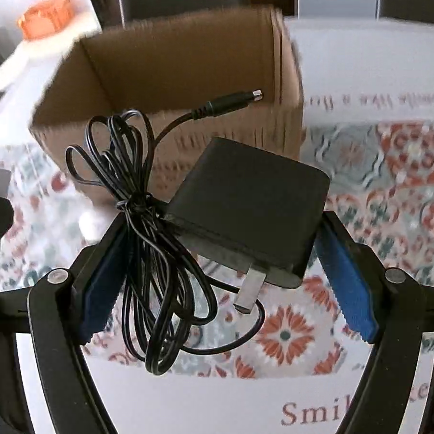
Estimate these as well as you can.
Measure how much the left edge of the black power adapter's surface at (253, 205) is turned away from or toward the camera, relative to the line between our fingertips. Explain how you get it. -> Normal (right, down, forward): (-0.06, -0.25, -0.97)
Line between the fingertips: (1.00, 0.01, -0.03)
Result: 2 deg away
